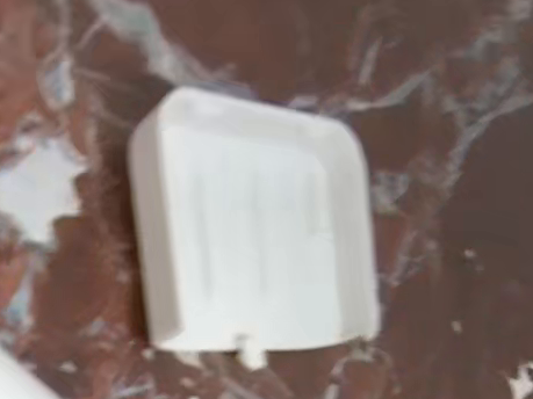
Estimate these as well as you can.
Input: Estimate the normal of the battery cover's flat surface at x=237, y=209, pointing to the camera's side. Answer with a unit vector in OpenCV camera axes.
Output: (0.76, -0.19, -0.62)
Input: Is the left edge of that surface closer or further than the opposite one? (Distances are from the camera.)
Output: closer
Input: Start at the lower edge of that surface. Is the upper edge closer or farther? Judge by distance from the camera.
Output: farther
